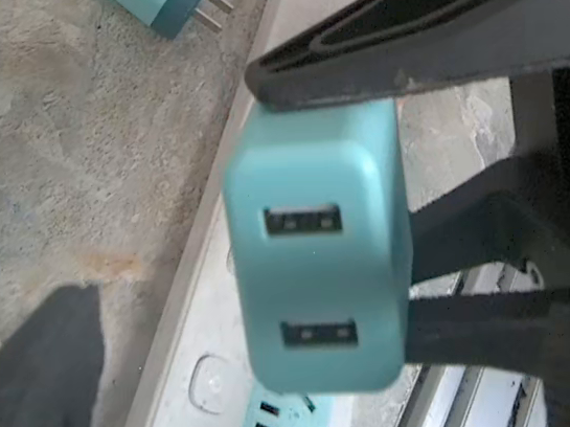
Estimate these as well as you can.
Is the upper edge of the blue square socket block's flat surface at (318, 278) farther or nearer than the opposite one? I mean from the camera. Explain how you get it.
Normal (right, down, forward): (-0.15, 0.50, -0.85)
Result: nearer
